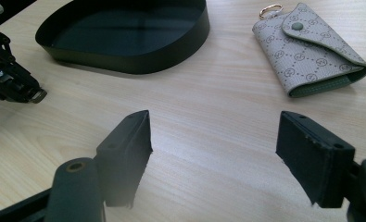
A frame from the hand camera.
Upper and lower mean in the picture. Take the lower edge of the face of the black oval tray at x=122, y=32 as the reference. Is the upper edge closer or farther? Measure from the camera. farther
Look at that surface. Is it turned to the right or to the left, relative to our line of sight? to the left
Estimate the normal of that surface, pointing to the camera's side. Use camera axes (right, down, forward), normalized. [-0.29, -0.55, -0.78]
